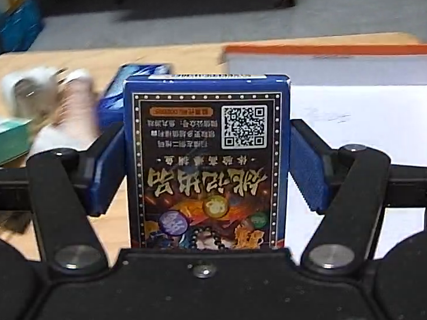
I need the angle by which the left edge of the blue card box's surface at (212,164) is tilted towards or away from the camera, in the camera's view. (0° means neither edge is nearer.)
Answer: towards the camera by 1 degree
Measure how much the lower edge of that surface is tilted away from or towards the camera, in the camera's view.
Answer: away from the camera by 15 degrees
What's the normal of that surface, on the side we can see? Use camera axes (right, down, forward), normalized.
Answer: x=0.02, y=0.25, z=-0.97
